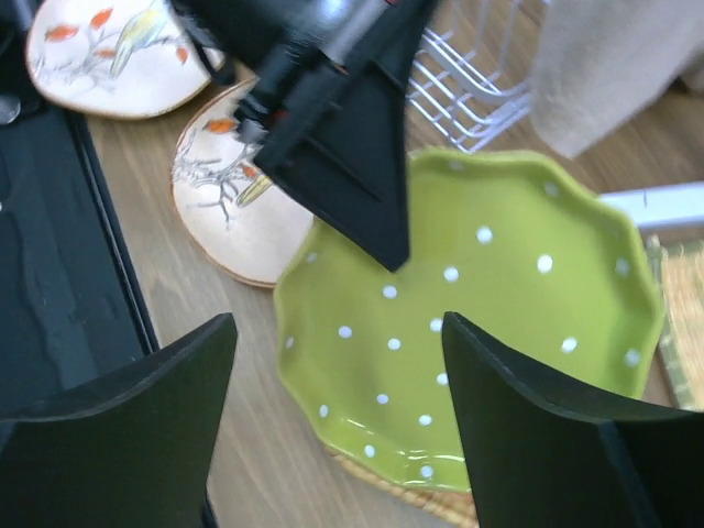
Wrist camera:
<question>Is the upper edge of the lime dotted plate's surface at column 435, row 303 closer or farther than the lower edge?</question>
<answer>closer</answer>
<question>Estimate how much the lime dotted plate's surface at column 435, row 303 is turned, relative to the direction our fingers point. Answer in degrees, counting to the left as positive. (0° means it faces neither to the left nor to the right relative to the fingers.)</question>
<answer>5</answer>
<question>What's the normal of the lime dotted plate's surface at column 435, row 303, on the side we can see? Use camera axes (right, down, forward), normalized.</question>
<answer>(-0.07, 0.27, -0.96)</answer>
